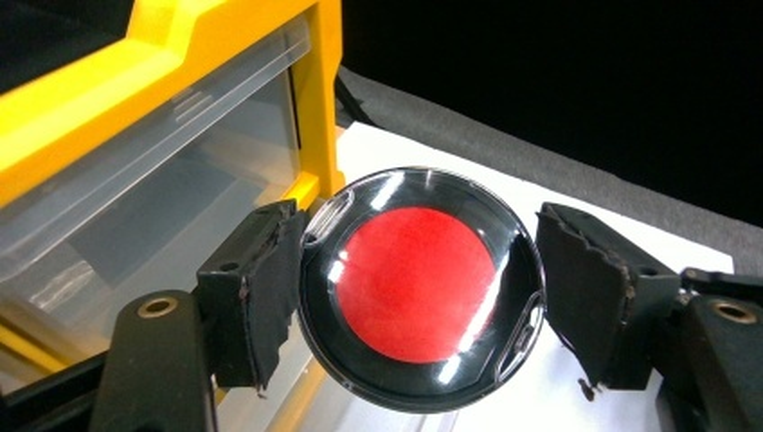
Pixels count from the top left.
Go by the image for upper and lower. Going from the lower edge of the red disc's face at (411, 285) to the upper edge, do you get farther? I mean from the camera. Yes
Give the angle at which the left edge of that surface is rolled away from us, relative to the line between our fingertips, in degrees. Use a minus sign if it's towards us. -2
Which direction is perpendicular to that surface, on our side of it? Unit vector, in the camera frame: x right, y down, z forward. x=0.04, y=-0.43, z=-0.90
